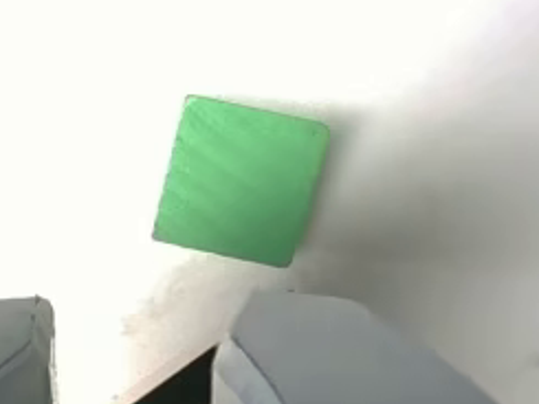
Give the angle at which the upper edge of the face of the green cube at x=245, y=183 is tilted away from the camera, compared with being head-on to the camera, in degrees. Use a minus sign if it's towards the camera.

-6

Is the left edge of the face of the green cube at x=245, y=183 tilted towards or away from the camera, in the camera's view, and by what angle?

2 deg towards the camera

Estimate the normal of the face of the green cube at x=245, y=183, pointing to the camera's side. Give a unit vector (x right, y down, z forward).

x=0.06, y=0.12, z=-0.99

